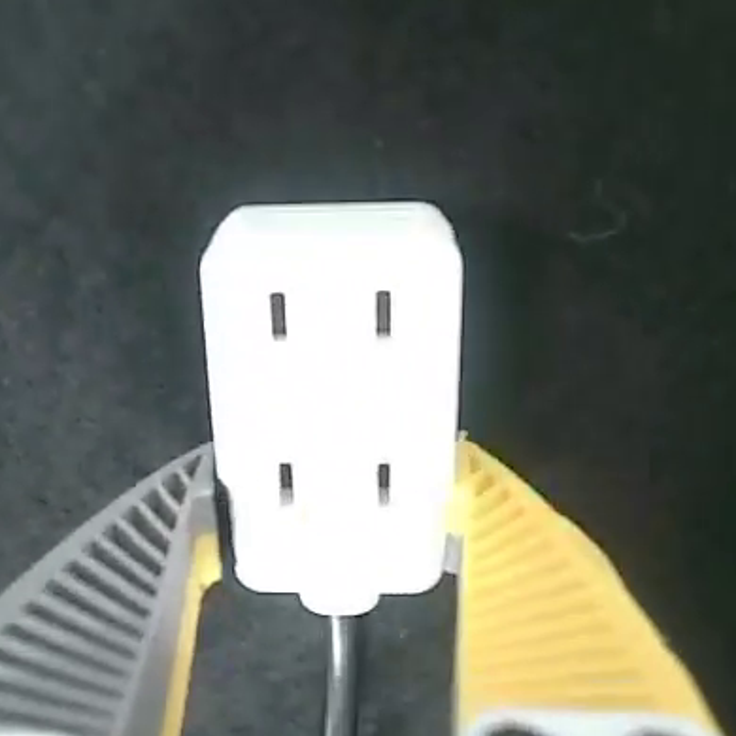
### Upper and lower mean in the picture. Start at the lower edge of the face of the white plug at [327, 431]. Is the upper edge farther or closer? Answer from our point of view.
Closer

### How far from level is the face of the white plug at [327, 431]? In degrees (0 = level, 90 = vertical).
4°

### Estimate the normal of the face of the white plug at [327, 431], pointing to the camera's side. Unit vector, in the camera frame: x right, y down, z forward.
x=0.03, y=0.42, z=-0.91

